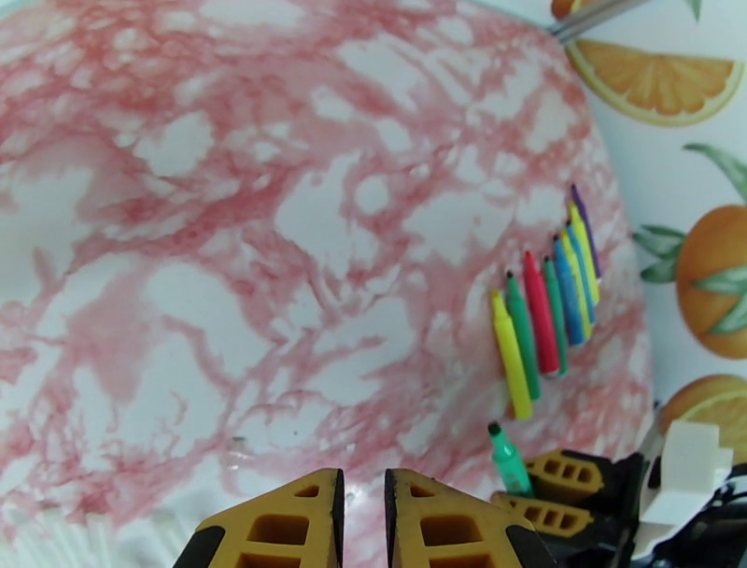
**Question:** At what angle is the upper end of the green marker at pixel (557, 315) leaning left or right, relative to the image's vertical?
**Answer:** 9 degrees left.

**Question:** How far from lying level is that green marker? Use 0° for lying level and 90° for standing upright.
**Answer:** 2 degrees.

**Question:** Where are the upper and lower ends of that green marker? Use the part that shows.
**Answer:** (546, 256) and (565, 374)

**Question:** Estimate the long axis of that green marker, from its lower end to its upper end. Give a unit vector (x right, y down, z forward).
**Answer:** x=-0.20, y=-0.98, z=0.05

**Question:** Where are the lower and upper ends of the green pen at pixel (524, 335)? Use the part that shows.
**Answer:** (537, 399) and (508, 271)

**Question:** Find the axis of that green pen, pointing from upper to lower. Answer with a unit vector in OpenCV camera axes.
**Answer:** x=0.28, y=0.96, z=-0.01

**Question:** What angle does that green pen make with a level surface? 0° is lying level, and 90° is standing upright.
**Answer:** 3 degrees.

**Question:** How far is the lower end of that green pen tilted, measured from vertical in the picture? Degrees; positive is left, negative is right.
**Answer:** -13

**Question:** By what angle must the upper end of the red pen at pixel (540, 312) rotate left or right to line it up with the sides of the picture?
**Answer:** Turn it 11 degrees right.

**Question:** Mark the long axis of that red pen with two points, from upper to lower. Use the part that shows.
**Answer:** (526, 251) and (551, 374)

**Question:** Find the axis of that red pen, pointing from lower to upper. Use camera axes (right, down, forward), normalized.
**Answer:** x=-0.25, y=-0.97, z=-0.01

